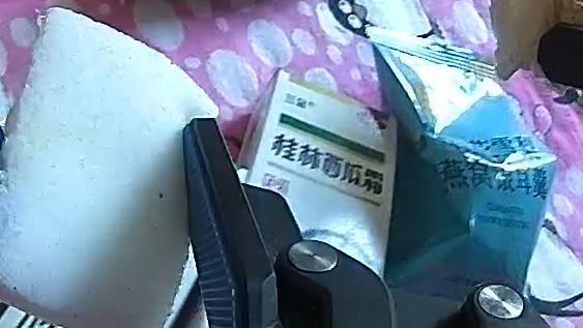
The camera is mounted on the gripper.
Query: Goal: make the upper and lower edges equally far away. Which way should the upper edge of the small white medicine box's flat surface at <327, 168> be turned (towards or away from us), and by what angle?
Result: Turn it 35° towards us
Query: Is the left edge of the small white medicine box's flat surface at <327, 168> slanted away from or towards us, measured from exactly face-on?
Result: Towards
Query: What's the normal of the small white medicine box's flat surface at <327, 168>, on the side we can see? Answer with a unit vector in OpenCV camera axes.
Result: (0.39, -0.52, -0.76)
